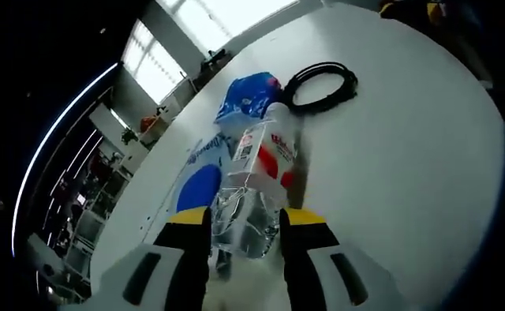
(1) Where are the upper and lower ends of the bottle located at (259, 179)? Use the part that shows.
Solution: (281, 103) and (234, 253)
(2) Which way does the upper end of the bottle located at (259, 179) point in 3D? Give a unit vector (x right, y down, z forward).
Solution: x=0.29, y=-0.81, z=0.52
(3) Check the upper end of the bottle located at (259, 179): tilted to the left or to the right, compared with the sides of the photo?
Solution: Right.
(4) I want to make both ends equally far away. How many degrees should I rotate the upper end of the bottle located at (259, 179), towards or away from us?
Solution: Turn it 30° towards us.
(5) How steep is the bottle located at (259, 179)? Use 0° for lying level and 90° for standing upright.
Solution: 1°.
